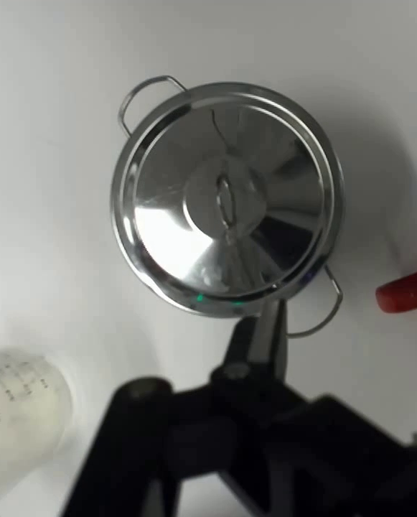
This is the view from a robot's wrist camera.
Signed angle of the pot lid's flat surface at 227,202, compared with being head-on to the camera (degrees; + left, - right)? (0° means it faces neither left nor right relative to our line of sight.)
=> 15
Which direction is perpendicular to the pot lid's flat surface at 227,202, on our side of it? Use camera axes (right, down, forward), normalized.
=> (-0.30, 0.00, -0.95)
